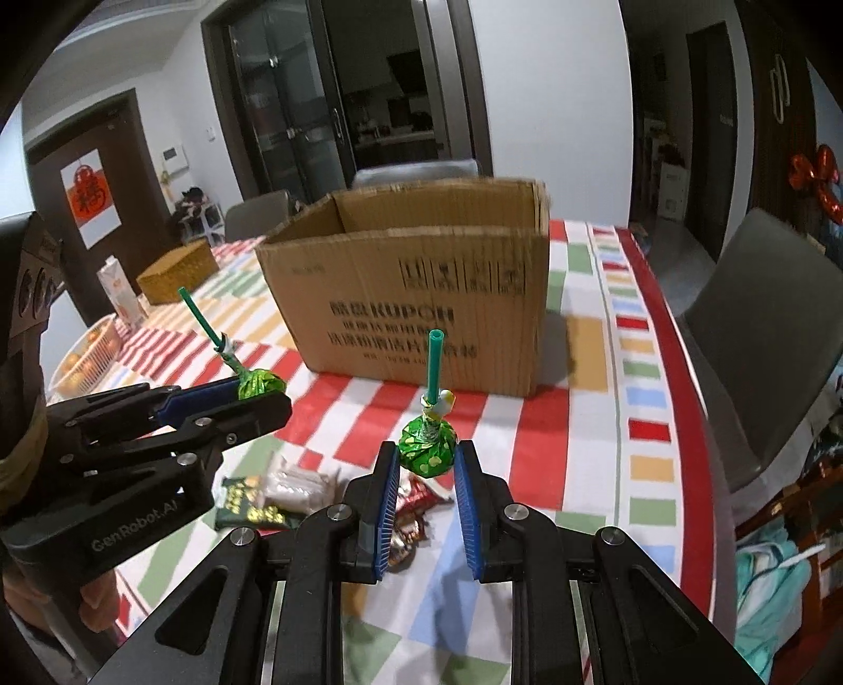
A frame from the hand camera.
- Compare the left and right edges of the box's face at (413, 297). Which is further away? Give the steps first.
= Normal (right, down, forward): x=-0.30, y=0.67, z=-0.68
Result: left
